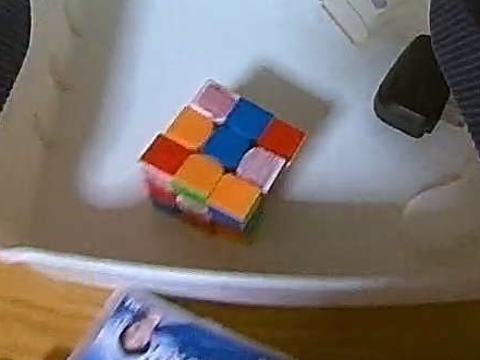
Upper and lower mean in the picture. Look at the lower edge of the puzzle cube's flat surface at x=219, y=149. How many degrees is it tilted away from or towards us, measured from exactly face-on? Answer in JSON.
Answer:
{"direction": "towards", "degrees": 22}
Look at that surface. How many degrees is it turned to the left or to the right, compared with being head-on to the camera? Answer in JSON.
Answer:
{"direction": "right", "degrees": 3}
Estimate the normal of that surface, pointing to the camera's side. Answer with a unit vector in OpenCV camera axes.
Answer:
x=0.07, y=-0.34, z=-0.94
